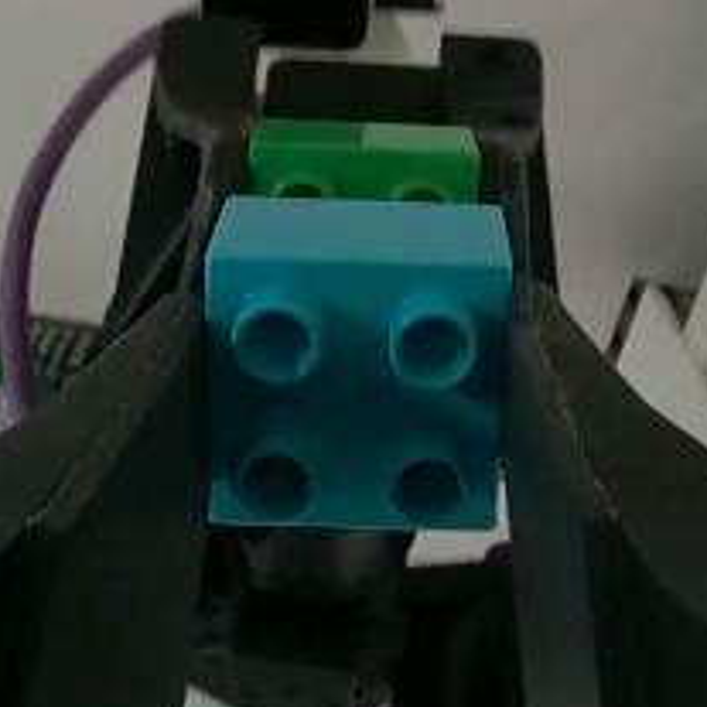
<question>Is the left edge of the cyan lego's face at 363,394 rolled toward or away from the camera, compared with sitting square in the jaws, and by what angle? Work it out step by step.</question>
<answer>Normal (right, down, forward): [-0.02, 0.39, -0.92]
Line between the fingertips: [1.00, -0.01, -0.05]
Result: Toward by 1°</answer>
